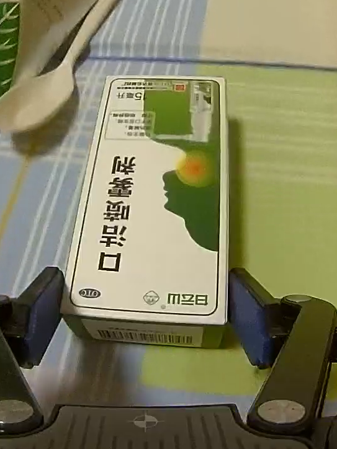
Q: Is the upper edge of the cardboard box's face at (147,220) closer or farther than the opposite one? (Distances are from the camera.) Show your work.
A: Normal (right, down, forward): x=-0.02, y=-0.45, z=-0.89
Result: farther
